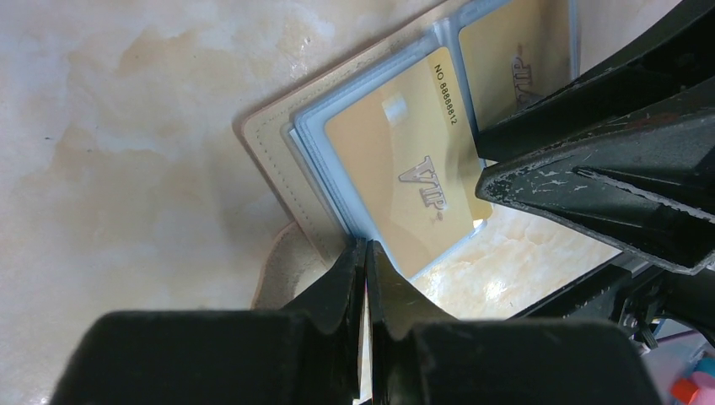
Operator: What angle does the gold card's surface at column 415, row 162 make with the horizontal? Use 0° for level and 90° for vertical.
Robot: 3°
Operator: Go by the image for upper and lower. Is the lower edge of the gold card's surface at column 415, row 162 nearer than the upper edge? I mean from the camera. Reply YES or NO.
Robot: NO
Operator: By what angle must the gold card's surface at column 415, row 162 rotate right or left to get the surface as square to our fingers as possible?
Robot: turn it left by 32°
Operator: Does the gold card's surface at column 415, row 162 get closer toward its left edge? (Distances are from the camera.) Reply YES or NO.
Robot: YES
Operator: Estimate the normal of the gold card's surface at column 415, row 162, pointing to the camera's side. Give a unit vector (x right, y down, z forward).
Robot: x=0.46, y=0.31, z=-0.83
